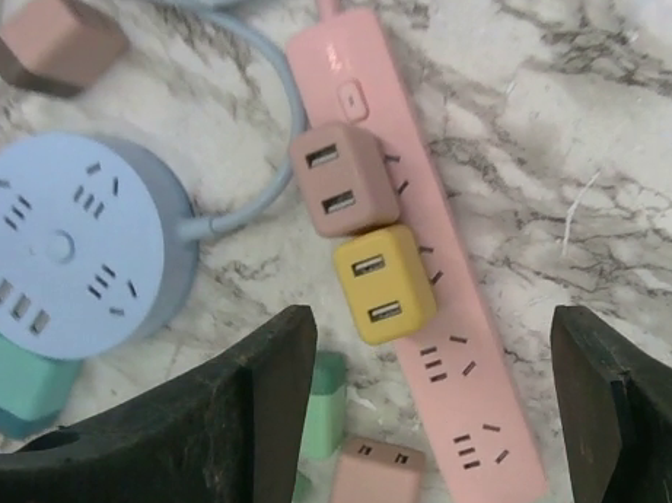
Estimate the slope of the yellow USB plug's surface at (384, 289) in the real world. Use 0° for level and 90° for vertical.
2 deg
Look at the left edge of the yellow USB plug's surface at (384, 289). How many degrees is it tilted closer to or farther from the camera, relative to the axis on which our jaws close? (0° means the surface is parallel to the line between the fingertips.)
5 deg farther
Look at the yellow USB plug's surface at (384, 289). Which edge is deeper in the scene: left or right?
left
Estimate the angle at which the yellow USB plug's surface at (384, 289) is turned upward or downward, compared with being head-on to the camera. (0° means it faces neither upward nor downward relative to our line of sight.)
9 deg down
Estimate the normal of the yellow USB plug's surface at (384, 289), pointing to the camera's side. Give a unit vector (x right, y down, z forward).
[-0.28, 0.09, -0.96]
